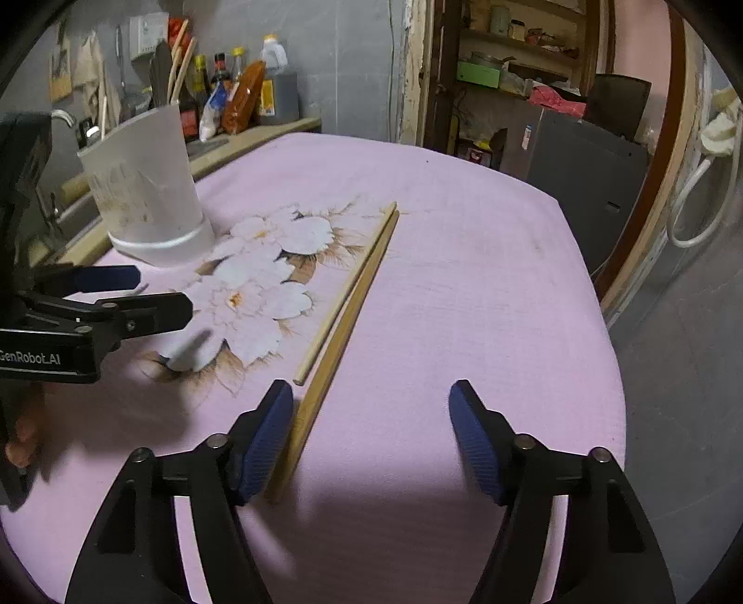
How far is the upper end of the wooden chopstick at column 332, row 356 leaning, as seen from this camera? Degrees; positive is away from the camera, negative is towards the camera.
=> 41
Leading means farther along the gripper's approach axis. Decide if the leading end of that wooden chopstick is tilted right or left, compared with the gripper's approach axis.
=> Right
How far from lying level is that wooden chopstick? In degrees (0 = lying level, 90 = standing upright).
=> 0°
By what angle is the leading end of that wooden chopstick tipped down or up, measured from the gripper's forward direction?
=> 33° up
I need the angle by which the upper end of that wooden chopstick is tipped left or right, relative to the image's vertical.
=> 23° right
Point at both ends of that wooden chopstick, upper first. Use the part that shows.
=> column 397, row 211 and column 271, row 501
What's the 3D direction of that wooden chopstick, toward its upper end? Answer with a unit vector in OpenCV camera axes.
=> [0.27, -0.69, 0.67]
